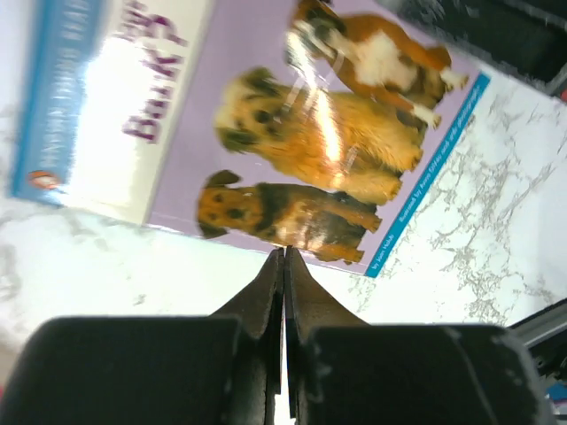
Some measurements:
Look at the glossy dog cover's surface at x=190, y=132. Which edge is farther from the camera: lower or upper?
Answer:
The lower edge
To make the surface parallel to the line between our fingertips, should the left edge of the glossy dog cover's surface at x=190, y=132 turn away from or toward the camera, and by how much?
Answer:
Turn it 15 degrees away from the camera
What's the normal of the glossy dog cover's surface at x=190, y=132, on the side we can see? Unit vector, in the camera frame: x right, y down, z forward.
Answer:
[0.24, 0.38, -0.89]
